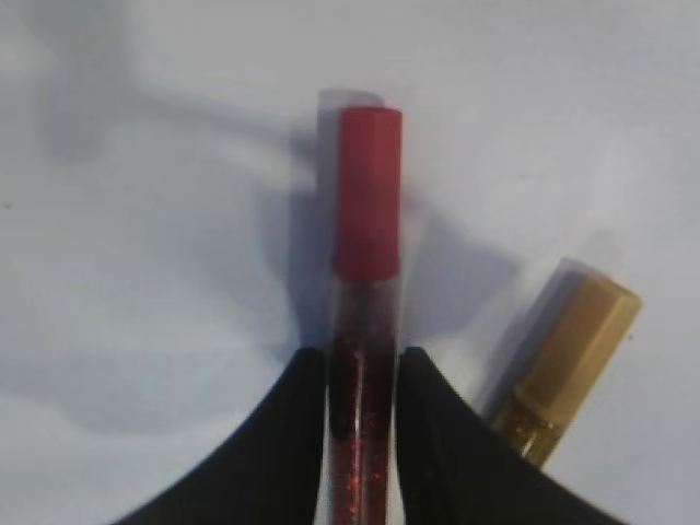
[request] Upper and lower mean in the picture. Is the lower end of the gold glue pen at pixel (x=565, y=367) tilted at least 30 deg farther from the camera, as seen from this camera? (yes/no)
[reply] no
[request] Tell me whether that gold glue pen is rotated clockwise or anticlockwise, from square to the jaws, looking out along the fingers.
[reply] clockwise
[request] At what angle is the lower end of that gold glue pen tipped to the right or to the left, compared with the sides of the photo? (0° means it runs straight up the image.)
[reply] to the left by 33 deg
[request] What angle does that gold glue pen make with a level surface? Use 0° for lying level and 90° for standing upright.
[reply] 1 deg
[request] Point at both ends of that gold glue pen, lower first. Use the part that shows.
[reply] (x=513, y=450) and (x=618, y=285)
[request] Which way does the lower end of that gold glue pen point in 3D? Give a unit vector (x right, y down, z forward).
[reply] (-0.41, 0.86, 0.30)
